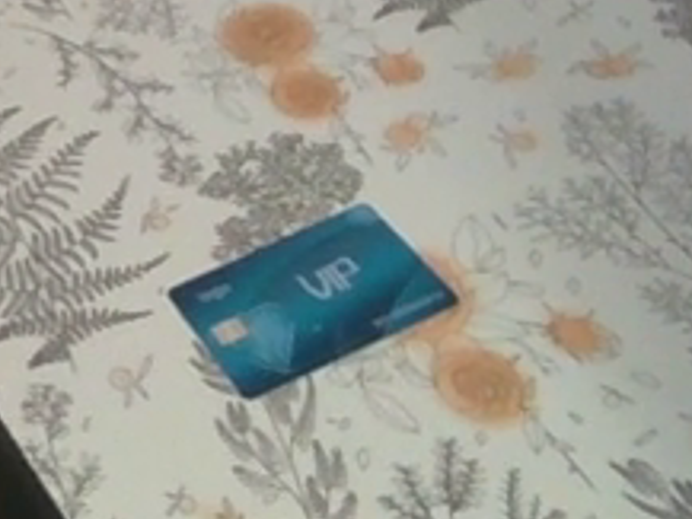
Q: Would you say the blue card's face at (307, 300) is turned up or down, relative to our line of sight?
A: up
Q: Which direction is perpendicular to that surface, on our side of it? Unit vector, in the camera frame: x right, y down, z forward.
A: (0.02, -0.64, -0.77)
